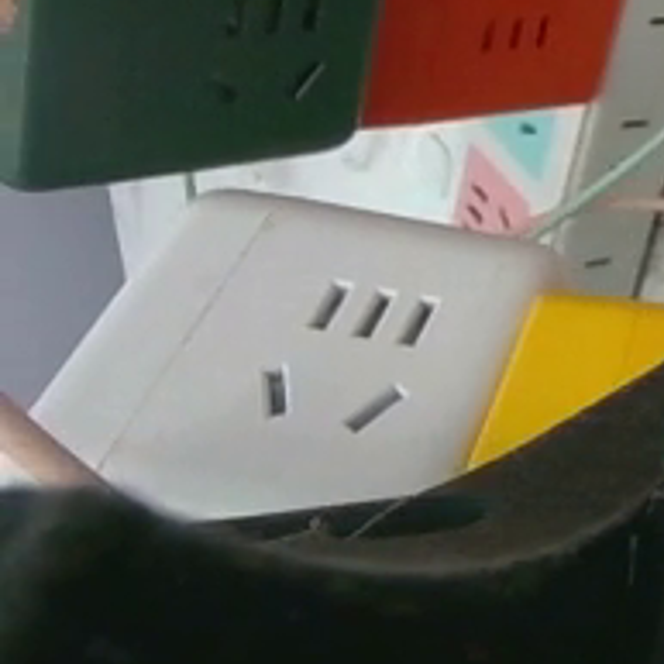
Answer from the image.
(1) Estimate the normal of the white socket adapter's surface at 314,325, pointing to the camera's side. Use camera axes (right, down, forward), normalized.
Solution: (-0.24, -0.51, -0.82)
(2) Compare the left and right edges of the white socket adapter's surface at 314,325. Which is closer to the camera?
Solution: Right.
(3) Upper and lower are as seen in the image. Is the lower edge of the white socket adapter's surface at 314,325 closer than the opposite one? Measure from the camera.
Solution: Yes.
